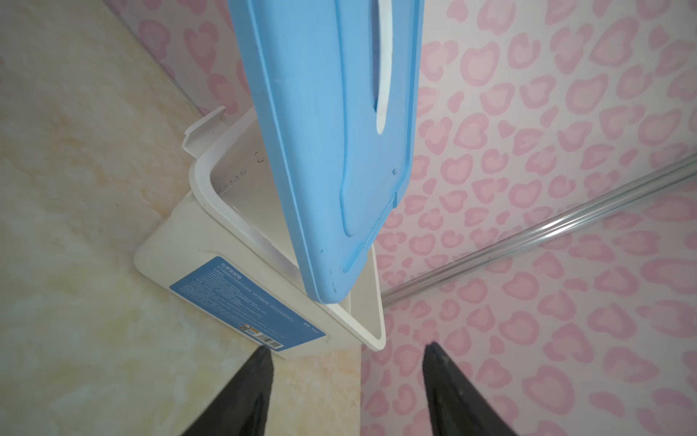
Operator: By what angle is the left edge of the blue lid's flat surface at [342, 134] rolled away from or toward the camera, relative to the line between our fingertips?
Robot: toward the camera by 61°
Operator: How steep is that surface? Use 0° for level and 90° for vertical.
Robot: 38°
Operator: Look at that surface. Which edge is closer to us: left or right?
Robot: the left edge
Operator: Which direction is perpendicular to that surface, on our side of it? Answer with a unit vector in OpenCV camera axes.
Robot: (0.89, 0.20, -0.42)
